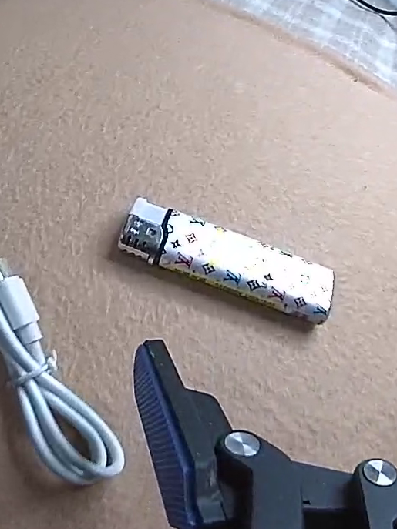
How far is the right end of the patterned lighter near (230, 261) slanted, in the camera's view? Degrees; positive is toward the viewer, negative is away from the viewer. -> -4
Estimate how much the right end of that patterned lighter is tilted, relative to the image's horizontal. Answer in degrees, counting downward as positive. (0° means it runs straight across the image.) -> 22
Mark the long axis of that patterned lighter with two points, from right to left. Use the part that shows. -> (333, 303) and (126, 220)
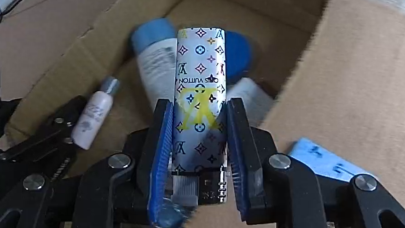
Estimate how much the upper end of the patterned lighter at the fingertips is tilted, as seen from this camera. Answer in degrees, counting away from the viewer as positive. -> 7
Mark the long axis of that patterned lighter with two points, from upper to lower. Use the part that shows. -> (201, 27) and (196, 206)
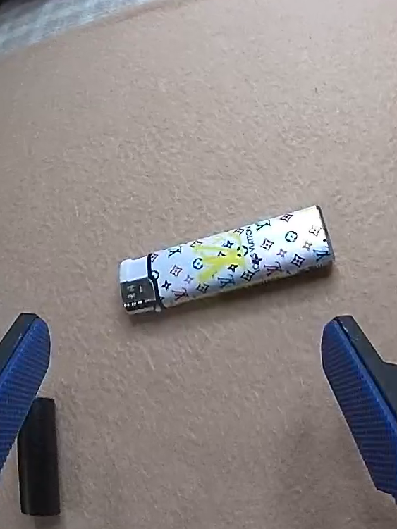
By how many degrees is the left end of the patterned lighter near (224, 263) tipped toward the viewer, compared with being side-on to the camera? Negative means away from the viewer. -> -14
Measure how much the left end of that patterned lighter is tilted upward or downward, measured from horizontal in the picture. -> 15 degrees down
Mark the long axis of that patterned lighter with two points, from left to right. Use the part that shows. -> (118, 291) and (328, 233)
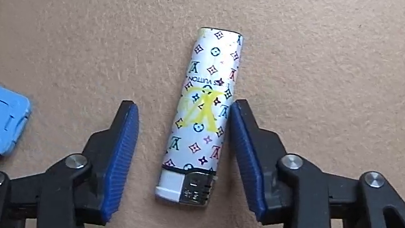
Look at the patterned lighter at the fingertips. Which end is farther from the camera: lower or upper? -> Upper
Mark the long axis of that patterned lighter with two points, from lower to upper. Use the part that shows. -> (180, 203) and (222, 29)
